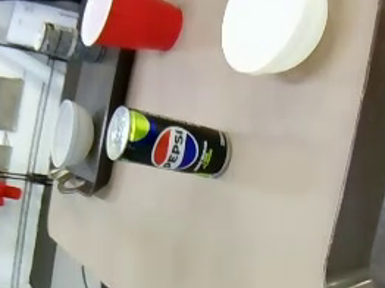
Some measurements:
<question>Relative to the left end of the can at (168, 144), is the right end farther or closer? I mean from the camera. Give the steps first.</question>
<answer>Ends: right (229, 159); left (107, 131)
Axis, left to right (right, down, forward): (0.87, 0.22, 0.45)
Result: Farther</answer>
